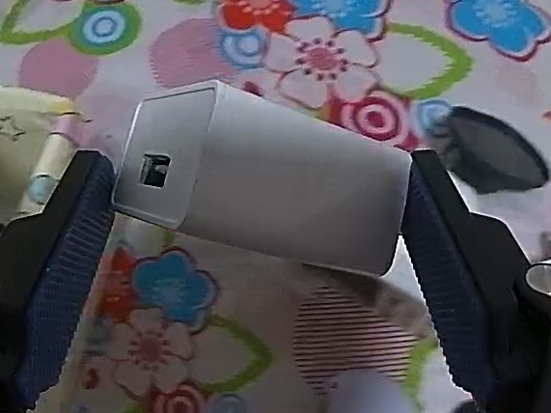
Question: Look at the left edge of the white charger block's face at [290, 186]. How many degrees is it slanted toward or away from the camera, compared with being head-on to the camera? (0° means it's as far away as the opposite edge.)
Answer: toward by 32 degrees

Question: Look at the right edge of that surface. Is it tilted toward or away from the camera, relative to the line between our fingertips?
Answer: away

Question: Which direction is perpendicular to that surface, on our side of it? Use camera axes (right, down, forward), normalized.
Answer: [0.50, 0.13, -0.86]

